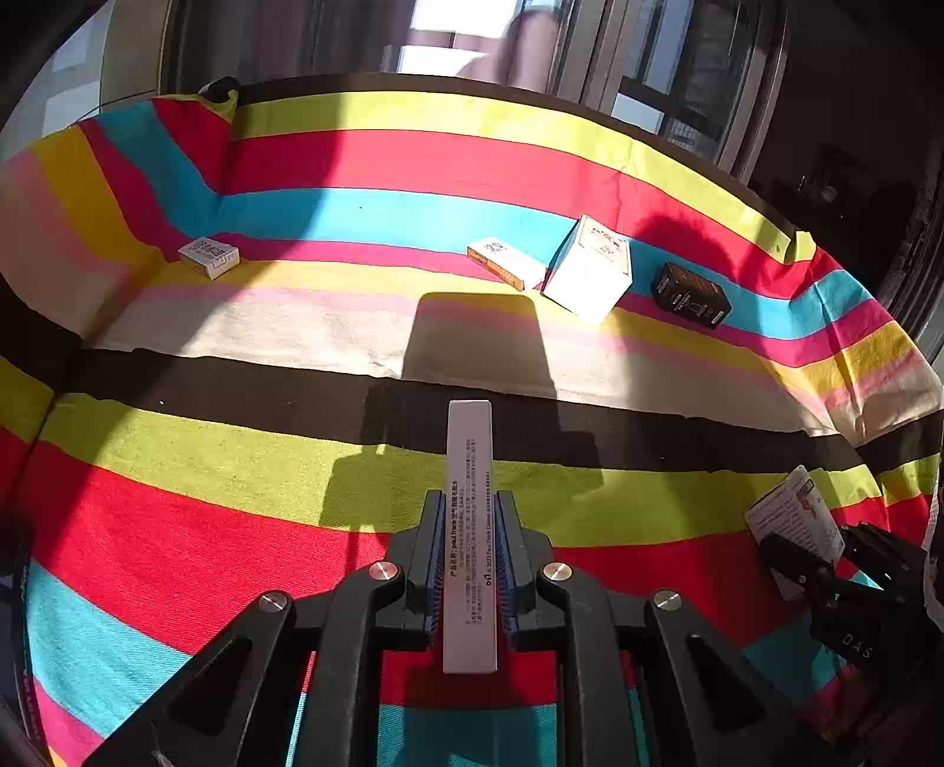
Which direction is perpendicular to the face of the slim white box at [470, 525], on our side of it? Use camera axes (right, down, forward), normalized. [-0.05, -0.61, -0.79]
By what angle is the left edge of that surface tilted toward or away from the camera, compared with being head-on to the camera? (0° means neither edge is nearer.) 3° away from the camera.
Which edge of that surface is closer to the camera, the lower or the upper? The lower edge.
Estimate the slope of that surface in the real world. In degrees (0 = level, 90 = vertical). 16°.
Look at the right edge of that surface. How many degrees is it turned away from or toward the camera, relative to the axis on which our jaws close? 5° toward the camera.
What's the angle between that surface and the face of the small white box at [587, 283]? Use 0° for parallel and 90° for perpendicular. 76°.
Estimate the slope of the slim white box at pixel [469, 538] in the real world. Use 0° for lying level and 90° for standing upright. 8°.
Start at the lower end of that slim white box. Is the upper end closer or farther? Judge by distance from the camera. Farther.
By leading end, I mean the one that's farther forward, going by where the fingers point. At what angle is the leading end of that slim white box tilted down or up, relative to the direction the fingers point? 41° up.
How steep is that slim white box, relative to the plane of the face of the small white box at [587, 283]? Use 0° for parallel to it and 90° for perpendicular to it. 63°.
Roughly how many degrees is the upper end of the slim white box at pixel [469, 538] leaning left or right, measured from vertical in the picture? 0°.
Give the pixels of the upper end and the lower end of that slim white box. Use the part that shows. [469, 400] and [469, 673]
